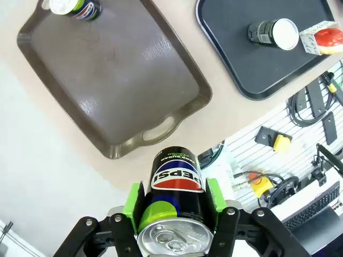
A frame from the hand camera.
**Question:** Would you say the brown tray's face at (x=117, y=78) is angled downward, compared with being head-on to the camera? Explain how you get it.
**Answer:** Normal (right, down, forward): x=0.02, y=0.44, z=-0.90
Result: yes

